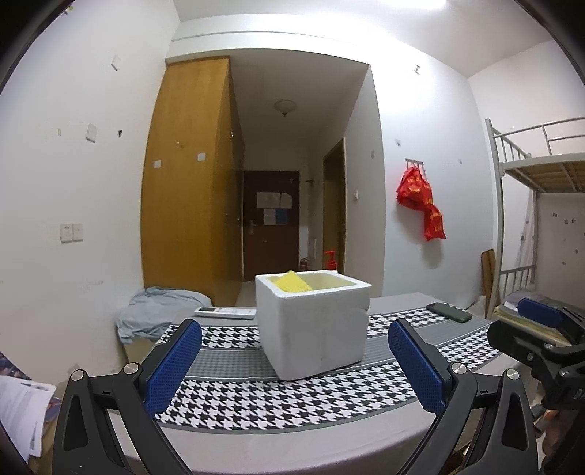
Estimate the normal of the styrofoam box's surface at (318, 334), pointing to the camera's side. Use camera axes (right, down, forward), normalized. x=0.37, y=0.04, z=-0.93
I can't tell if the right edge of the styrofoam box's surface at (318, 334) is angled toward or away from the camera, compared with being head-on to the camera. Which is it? Away.
